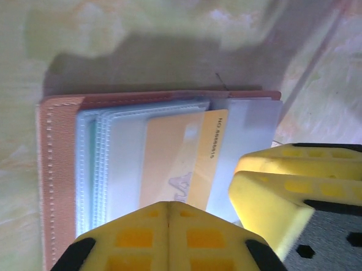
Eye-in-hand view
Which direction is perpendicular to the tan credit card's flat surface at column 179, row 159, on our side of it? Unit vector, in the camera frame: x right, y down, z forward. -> x=0.65, y=0.39, z=-0.65
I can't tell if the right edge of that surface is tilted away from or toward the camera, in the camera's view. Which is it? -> Away
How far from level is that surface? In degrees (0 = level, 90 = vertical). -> 0 deg
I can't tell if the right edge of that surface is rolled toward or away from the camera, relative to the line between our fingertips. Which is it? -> Away
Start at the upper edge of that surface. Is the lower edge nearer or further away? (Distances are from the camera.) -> Further away
